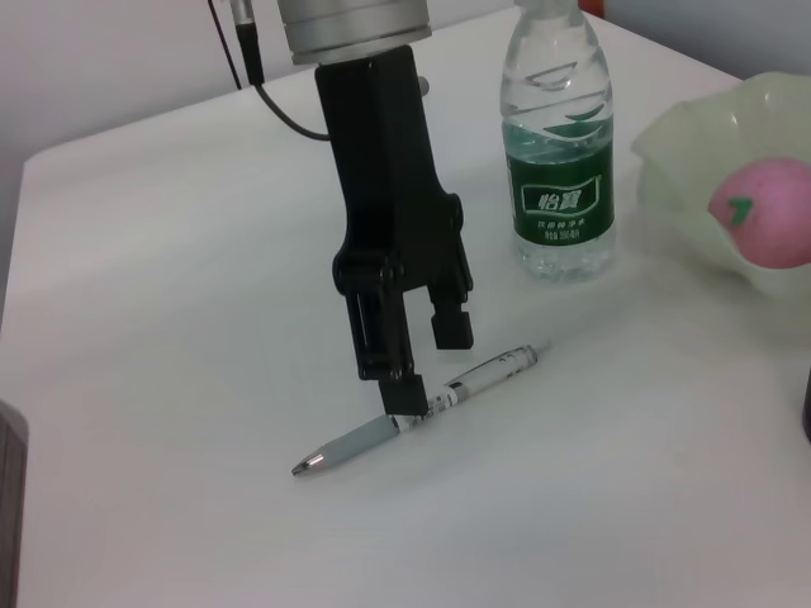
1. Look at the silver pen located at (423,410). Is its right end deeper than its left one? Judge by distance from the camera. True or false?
True
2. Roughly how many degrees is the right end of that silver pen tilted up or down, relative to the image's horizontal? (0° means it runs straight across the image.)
Up by 27°
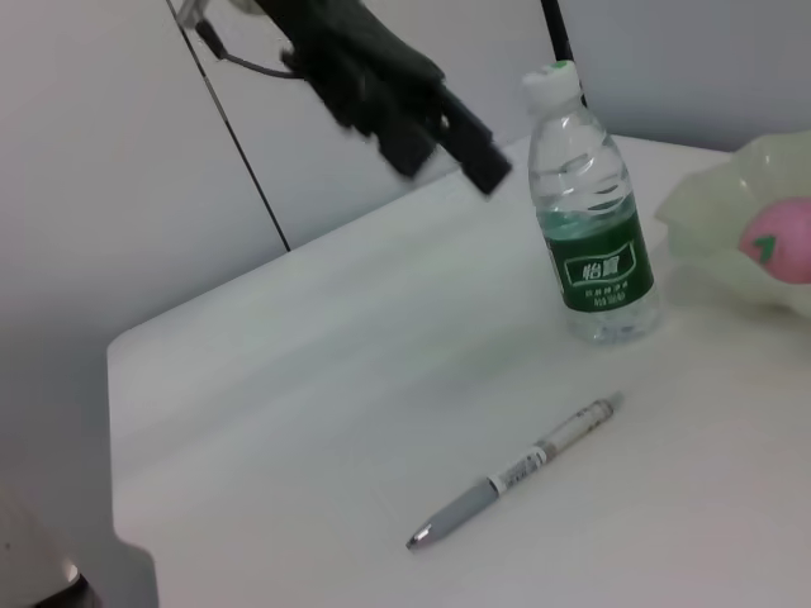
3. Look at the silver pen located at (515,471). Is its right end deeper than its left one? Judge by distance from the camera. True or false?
True
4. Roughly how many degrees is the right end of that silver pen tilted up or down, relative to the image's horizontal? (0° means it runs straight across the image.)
Up by 36°
